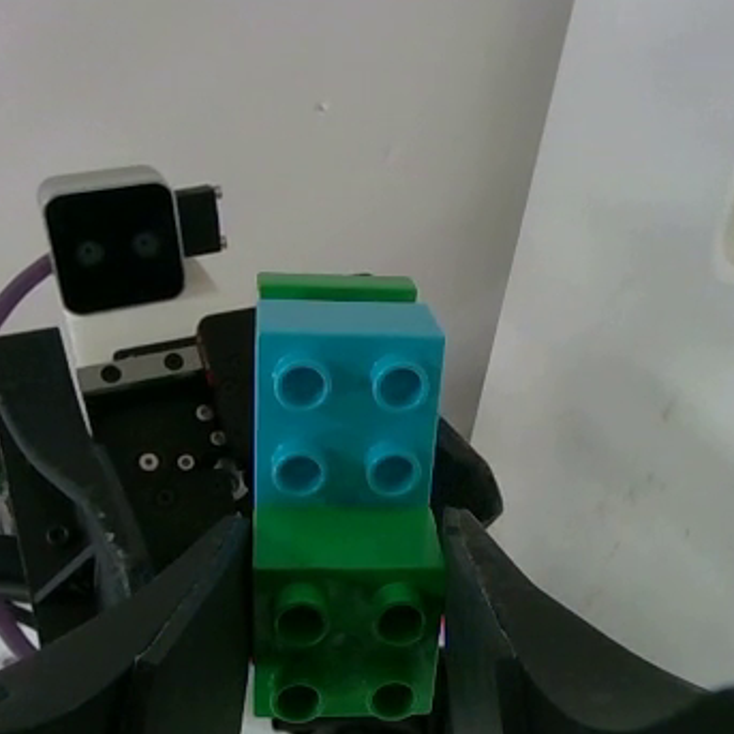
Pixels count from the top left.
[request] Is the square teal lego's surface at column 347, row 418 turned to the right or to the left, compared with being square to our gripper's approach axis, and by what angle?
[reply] 3° to the right
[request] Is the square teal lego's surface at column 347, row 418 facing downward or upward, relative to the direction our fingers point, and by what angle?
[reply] 30° upward
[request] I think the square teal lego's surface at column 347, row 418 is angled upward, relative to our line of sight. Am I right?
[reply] no
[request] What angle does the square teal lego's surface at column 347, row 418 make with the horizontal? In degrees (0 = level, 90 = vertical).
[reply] 84°
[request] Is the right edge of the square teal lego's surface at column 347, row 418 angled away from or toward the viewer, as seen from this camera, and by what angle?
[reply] 1° away from the viewer
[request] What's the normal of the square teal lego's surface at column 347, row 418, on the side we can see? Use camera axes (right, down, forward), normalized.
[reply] (0.03, 0.28, -0.96)
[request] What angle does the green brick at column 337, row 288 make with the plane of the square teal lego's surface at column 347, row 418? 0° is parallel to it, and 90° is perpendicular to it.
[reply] 0°
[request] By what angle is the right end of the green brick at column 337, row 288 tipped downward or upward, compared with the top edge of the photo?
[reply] 1° downward
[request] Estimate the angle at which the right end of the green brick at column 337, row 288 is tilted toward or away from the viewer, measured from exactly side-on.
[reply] 0°
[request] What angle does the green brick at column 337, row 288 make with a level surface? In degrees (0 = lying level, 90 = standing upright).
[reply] 79°
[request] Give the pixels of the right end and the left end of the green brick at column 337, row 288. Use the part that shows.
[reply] column 416, row 289 and column 257, row 286
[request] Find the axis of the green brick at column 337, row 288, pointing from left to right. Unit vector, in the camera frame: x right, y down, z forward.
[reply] (1.00, 0.01, 0.03)
